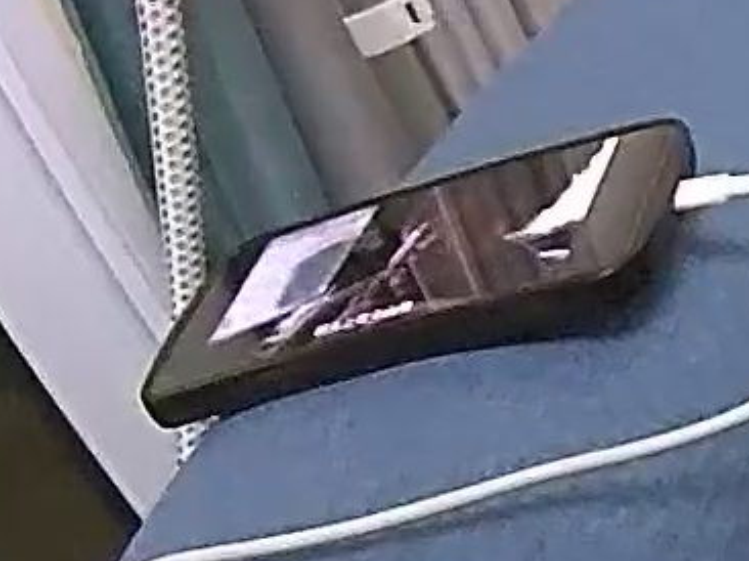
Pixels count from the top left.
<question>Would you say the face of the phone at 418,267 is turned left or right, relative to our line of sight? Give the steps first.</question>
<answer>Normal (right, down, forward): [-0.46, -0.78, -0.43]
Result: Left</answer>
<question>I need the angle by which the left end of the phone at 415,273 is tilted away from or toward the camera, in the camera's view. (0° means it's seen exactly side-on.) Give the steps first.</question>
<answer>Ends: left 136,376; right 701,185
Axis, right to left (right, down, forward): [-0.86, 0.26, 0.44]
Result: Away from the camera by 25 deg</answer>
